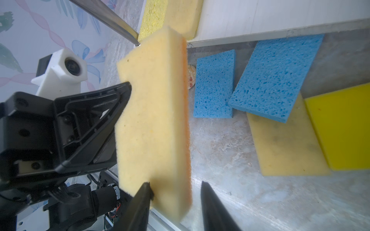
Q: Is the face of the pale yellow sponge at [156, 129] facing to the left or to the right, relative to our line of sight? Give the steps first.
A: Normal (right, down, forward): x=-0.57, y=0.02, z=-0.82
Result: left
